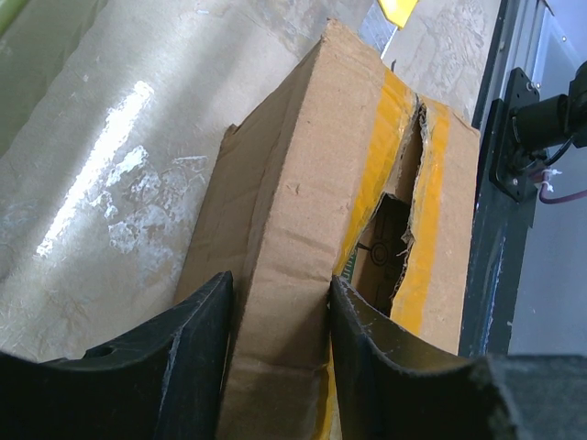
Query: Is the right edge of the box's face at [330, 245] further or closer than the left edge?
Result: Further
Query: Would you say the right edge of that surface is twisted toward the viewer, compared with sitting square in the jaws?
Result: No
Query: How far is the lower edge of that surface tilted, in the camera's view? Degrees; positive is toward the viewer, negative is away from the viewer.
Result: 6
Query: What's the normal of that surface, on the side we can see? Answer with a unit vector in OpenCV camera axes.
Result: (0.48, -0.14, -0.87)
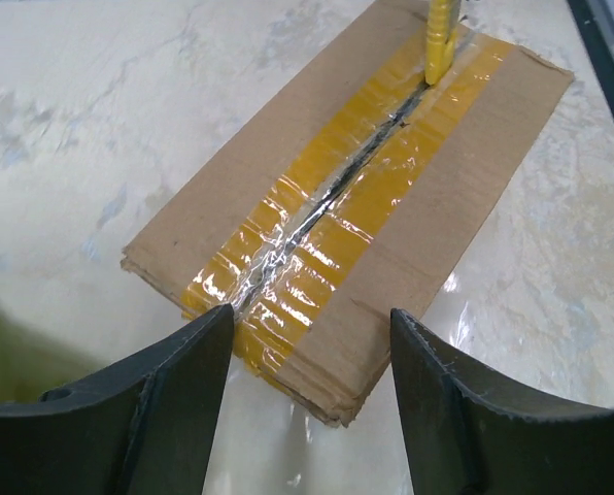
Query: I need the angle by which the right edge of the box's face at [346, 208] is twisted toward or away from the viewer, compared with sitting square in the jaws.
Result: 0 deg
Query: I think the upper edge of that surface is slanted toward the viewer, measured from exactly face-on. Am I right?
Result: No
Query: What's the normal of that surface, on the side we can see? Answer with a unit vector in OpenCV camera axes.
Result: (-0.05, -0.40, -0.92)
